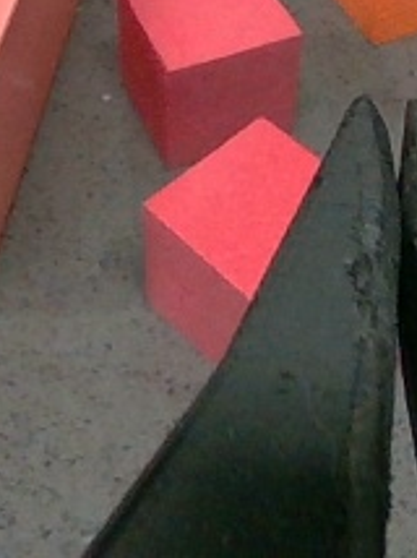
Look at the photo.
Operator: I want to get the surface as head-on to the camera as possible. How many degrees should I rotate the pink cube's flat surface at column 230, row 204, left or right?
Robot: Turn it 3 deg left
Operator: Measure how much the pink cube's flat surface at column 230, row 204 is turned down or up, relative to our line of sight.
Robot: 39 deg up
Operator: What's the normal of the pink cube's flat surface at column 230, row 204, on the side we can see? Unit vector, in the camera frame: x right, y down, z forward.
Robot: x=0.03, y=-0.57, z=-0.82
